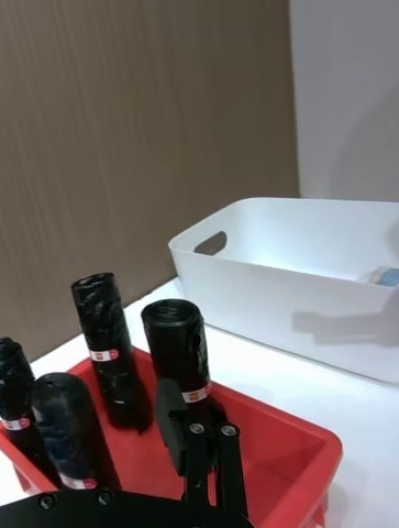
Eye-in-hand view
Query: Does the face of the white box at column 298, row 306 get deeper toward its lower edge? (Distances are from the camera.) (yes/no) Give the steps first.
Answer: Normal (right, down, forward): [-0.60, 0.49, -0.63]
Result: Yes.
